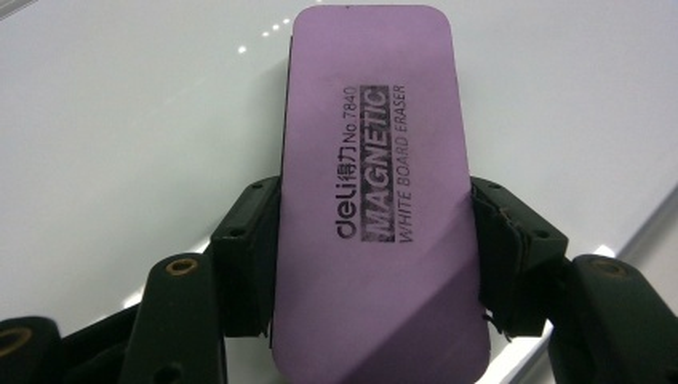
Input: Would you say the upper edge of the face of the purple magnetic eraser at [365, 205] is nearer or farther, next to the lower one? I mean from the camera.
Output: farther
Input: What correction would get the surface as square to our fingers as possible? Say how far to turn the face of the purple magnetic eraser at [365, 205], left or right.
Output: turn it right by 1 deg
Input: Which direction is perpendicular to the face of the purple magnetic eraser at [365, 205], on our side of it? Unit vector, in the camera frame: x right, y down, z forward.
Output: x=-0.02, y=-0.31, z=-0.95
